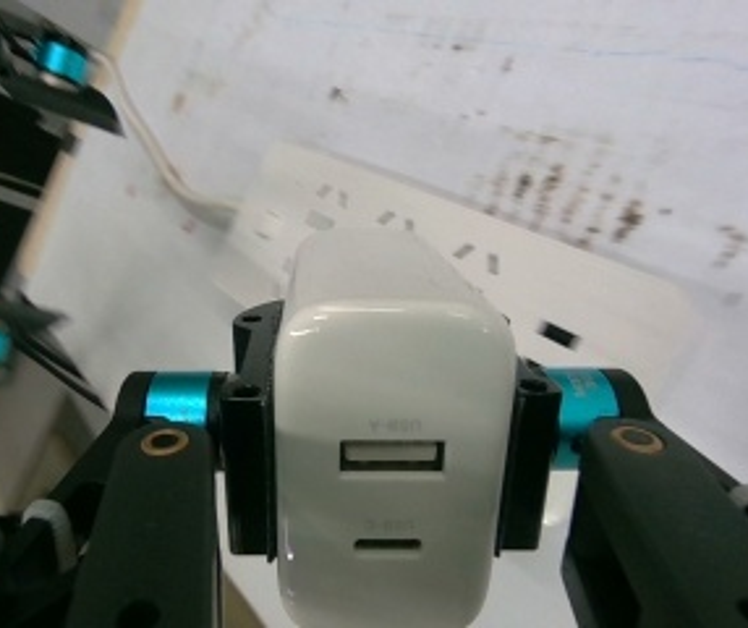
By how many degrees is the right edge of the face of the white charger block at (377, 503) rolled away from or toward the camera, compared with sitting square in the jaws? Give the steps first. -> Normal (right, down, forward): [0.08, 0.29, -0.95]
Line between the fingertips: [0.99, 0.01, 0.13]
Result: Toward by 2 deg.
